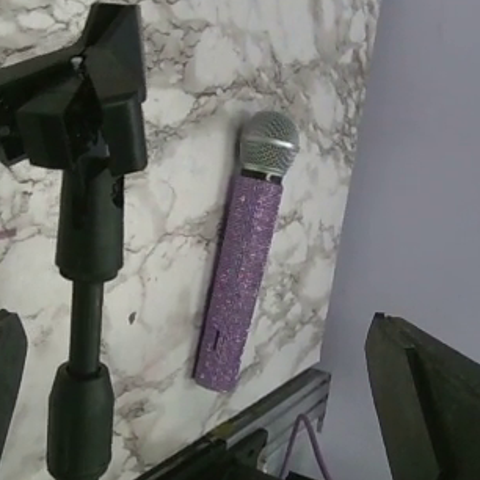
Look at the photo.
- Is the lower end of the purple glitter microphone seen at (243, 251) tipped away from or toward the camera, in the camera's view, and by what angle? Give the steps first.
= Ends: lower (214, 390); upper (273, 112)
Axis, upper to lower (right, down, forward): x=-0.21, y=0.97, z=0.10
Result: Away by 7°.
